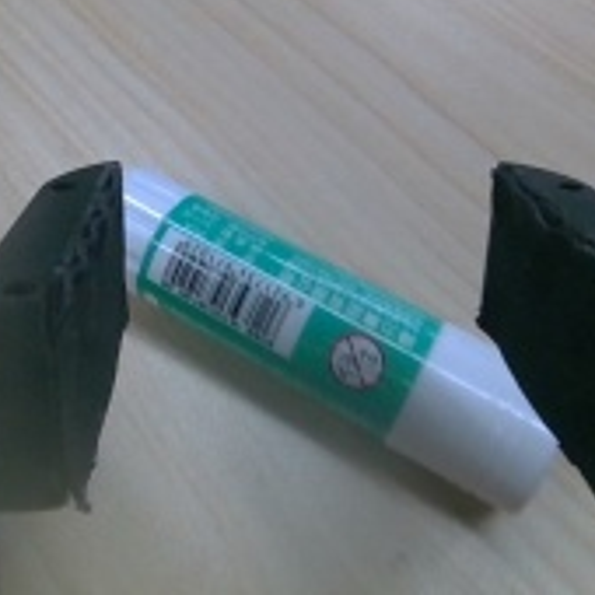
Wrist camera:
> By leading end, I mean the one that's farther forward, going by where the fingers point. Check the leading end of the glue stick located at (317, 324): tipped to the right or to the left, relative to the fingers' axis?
Left.
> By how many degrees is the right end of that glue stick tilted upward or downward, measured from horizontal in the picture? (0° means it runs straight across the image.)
Down by 30 degrees.
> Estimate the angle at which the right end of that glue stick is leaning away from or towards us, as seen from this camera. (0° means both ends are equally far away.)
Towards by 9 degrees.
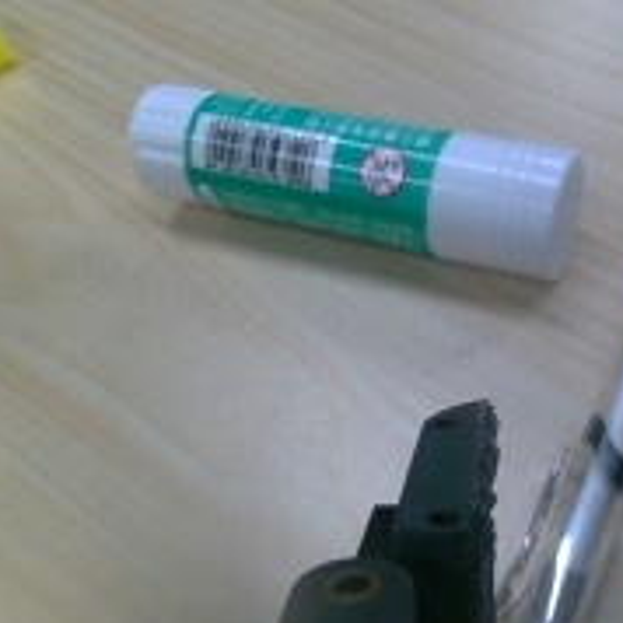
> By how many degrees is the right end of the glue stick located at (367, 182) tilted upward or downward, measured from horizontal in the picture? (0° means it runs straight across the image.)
Down by 11 degrees.
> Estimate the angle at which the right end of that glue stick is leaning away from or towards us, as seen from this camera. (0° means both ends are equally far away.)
Towards by 28 degrees.
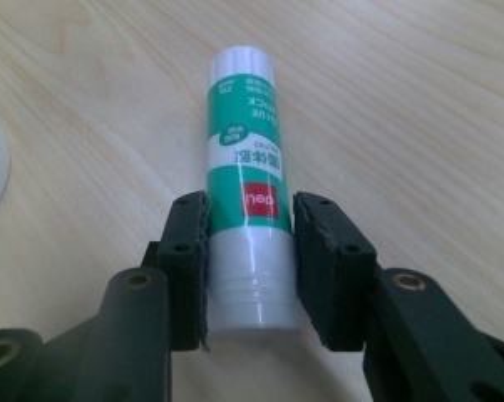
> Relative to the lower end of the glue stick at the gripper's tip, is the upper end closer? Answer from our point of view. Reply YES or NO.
NO
